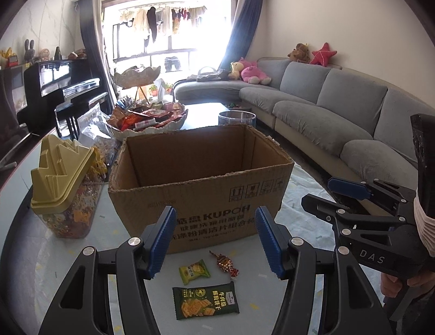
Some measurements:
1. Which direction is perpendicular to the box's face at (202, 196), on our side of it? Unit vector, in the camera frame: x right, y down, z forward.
[0.28, 0.56, -0.78]
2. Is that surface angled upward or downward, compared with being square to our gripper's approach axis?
Downward.
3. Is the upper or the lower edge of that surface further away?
The lower edge.
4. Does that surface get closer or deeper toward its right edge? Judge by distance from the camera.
Deeper.
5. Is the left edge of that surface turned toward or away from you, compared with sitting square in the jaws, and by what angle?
Toward me by 15 degrees.
